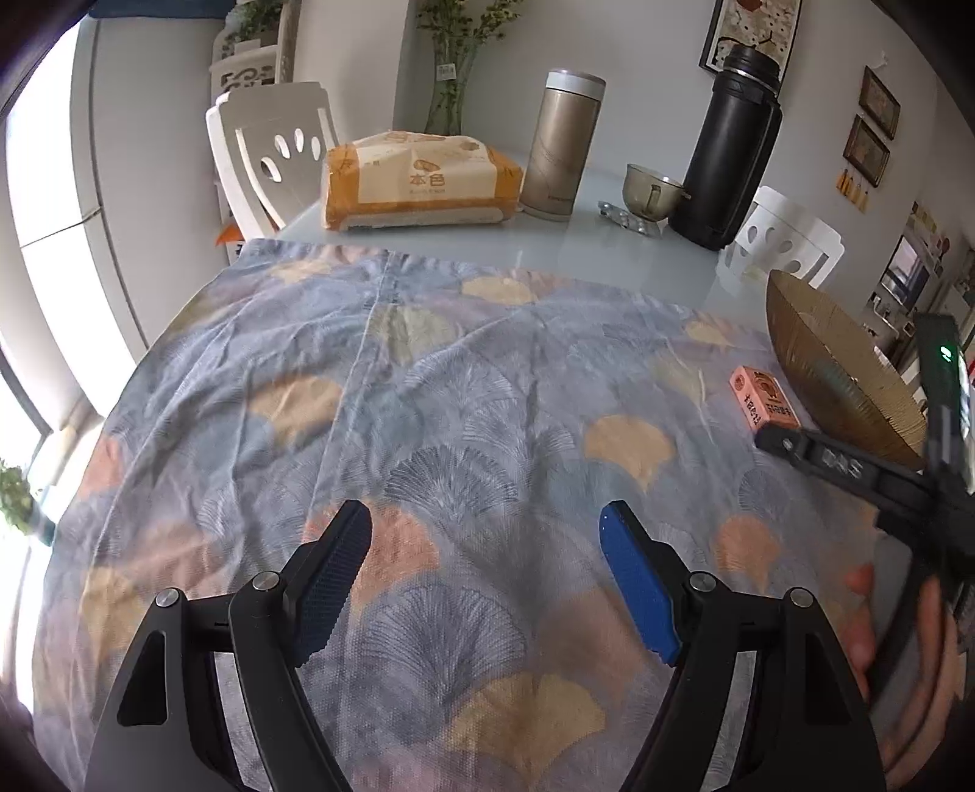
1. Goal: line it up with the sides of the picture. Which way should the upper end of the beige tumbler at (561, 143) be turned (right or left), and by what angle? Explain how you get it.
Ends: upper (581, 71); lower (541, 217)
Result: Turn it left by 15 deg.
